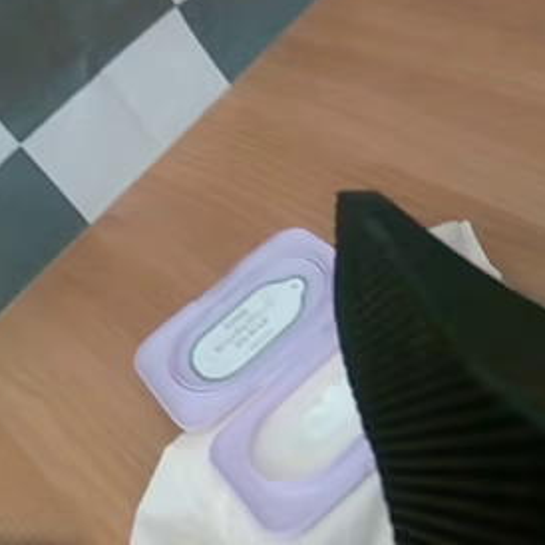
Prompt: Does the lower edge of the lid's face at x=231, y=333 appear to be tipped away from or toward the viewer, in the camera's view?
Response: Toward.

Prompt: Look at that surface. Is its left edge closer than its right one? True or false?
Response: False.

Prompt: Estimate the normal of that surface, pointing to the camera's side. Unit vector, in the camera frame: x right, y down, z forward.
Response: (-0.30, -0.66, -0.69)

